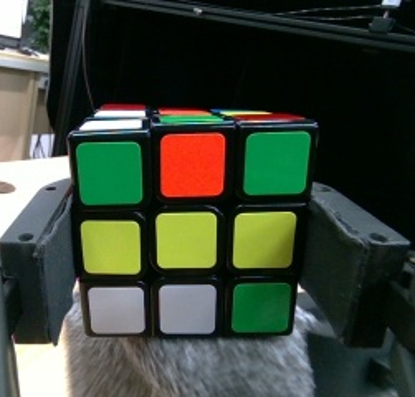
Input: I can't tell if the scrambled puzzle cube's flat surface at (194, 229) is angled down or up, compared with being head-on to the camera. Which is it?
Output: Down
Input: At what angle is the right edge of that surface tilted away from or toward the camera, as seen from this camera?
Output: Away by 5 degrees
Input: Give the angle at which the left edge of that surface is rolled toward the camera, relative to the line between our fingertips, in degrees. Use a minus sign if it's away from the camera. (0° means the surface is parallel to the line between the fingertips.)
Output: -3
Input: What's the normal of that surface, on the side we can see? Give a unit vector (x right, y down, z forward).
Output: (0.11, 0.30, -0.95)
